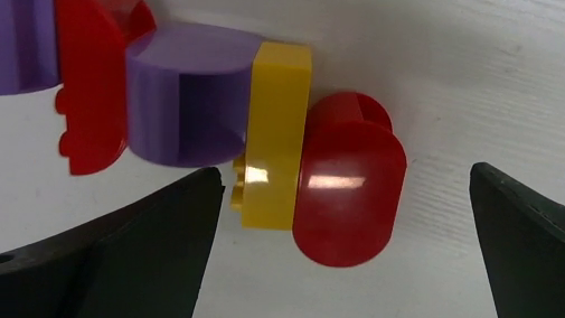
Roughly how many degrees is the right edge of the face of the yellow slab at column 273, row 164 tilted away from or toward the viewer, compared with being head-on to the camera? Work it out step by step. Normal (right, down, forward): [-0.04, 0.51, -0.86]
Result: 4 degrees toward the viewer
